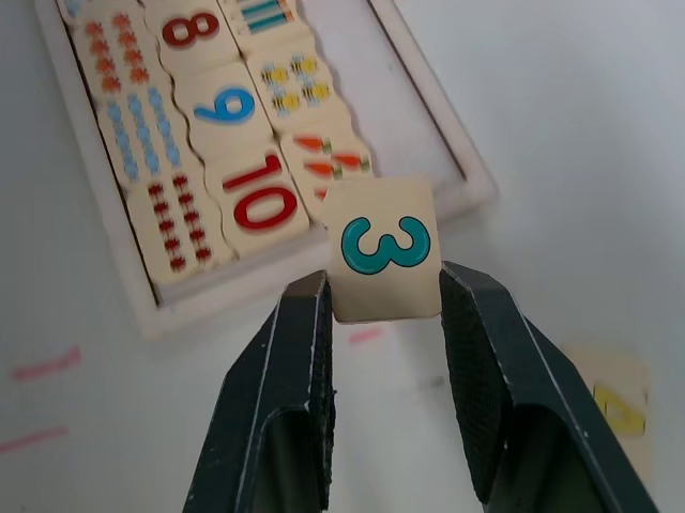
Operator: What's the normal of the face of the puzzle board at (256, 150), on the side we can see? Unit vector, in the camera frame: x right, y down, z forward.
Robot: (0.05, -0.21, -0.98)
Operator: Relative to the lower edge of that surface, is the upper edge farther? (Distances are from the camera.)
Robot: yes
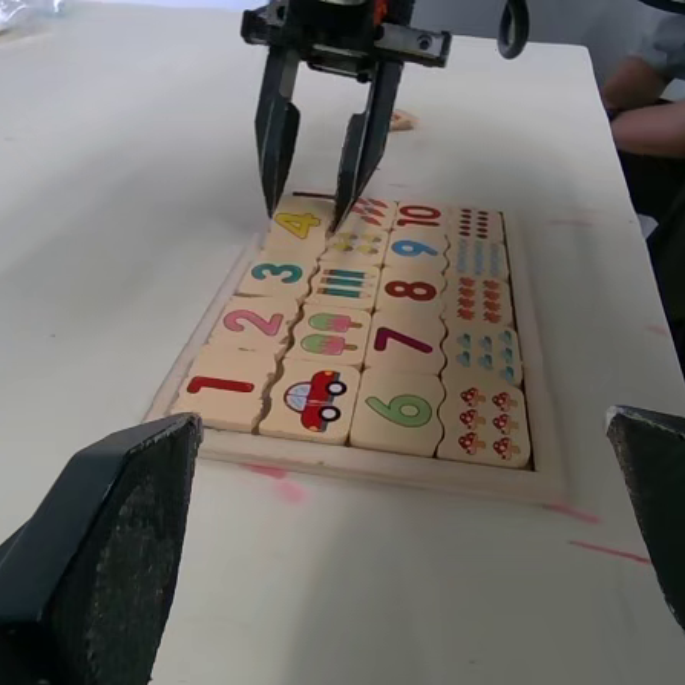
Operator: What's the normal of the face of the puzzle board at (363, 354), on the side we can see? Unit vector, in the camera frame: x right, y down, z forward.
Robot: (0.04, -0.80, -0.60)
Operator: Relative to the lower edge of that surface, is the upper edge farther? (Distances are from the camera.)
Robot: yes
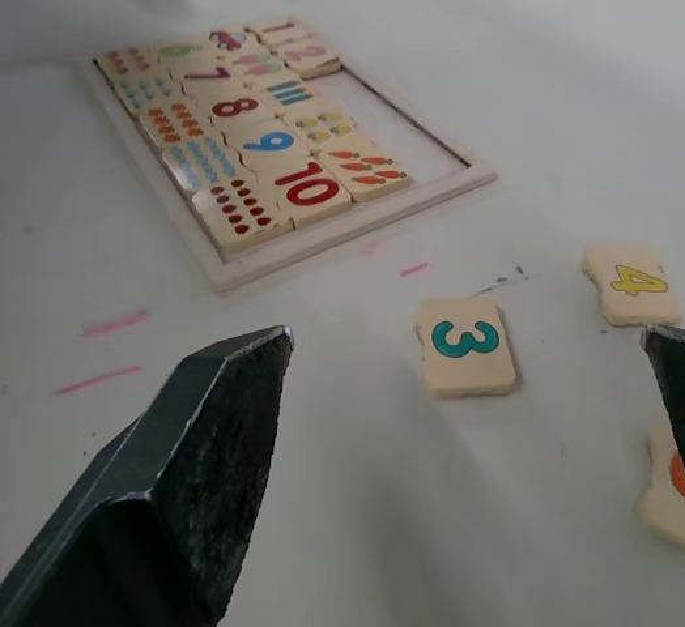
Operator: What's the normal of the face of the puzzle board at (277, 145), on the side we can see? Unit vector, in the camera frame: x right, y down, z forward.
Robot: (-0.05, -0.64, -0.77)
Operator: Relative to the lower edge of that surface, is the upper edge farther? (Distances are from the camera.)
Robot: yes
